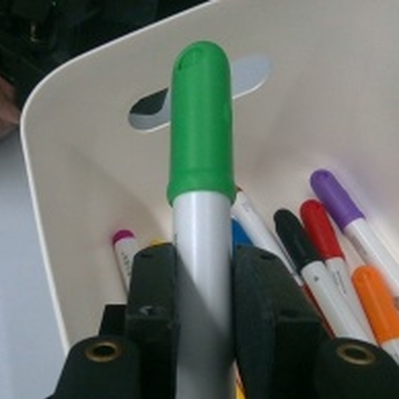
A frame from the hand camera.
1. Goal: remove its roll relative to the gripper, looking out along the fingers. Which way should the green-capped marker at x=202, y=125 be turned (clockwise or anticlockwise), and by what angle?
turn it 3° anticlockwise
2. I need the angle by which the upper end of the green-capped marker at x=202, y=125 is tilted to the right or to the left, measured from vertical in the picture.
1° right
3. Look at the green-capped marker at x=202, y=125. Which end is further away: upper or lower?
upper
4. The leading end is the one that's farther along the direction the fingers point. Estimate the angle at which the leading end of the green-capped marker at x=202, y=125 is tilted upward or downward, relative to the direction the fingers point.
52° up
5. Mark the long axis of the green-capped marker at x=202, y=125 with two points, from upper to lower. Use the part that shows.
x=203, y=41 and x=201, y=202
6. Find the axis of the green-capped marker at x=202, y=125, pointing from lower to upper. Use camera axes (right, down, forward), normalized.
[0.01, -0.90, 0.45]
